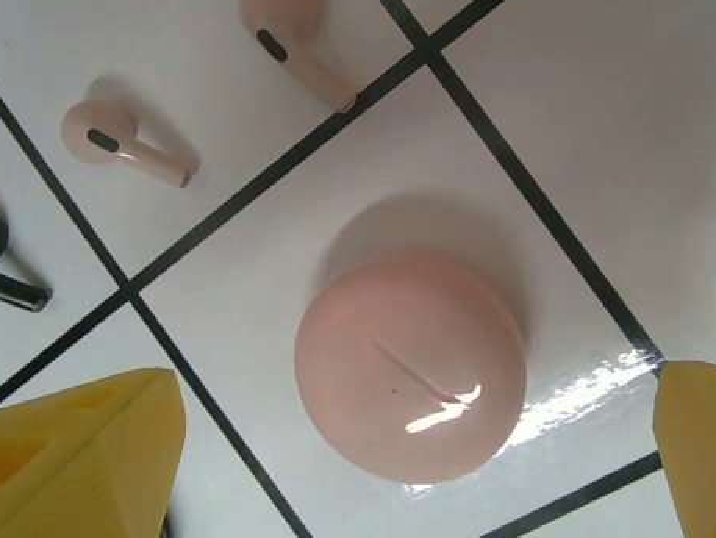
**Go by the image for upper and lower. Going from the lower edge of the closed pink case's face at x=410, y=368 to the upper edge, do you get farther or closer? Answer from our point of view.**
Closer

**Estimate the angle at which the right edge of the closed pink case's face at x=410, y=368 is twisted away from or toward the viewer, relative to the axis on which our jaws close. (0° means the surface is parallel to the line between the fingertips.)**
16 degrees toward the viewer

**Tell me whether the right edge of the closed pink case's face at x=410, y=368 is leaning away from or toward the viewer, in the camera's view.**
Toward the viewer

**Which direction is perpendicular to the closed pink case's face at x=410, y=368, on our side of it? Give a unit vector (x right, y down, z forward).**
x=-0.35, y=0.30, z=-0.89

